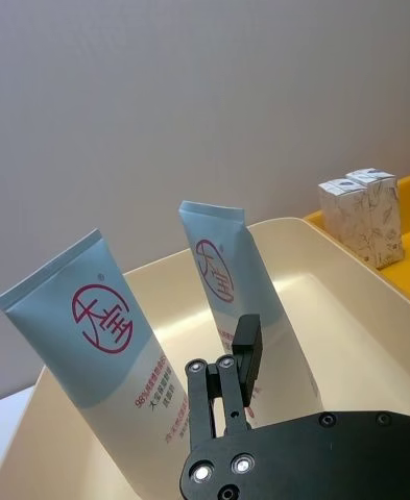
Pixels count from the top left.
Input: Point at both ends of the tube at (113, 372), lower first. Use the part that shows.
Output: (185, 493) and (42, 250)
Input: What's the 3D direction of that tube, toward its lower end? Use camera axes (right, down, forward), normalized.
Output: x=0.40, y=0.90, z=0.16
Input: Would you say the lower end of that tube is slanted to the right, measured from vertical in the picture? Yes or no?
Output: yes
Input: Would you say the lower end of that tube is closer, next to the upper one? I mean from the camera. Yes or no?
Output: no
